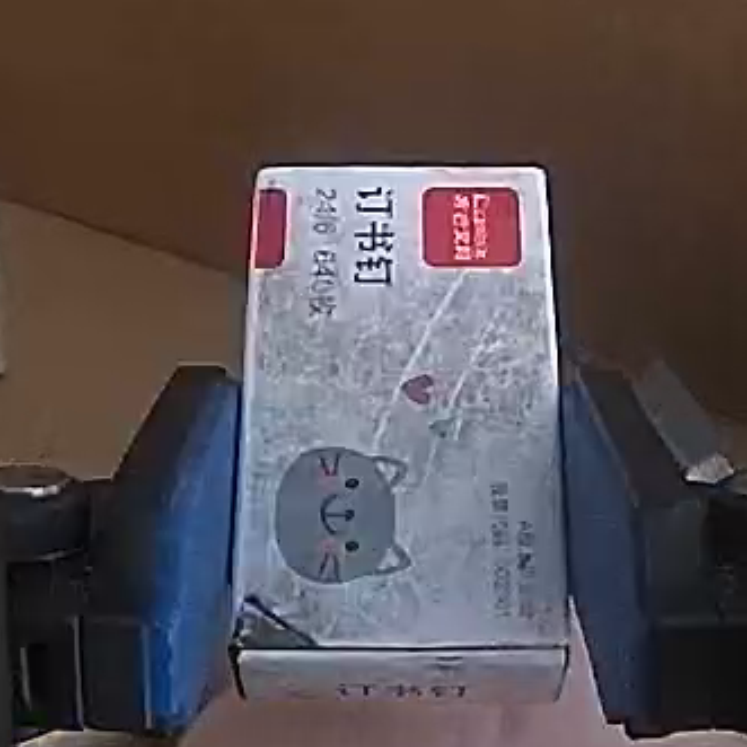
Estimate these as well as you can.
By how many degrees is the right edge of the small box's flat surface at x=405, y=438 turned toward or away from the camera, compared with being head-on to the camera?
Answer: 1° toward
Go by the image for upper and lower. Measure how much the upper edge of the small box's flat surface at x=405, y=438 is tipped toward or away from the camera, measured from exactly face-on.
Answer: 31° away
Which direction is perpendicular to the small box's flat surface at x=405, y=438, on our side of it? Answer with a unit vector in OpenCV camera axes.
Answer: x=-0.03, y=-0.55, z=-0.84
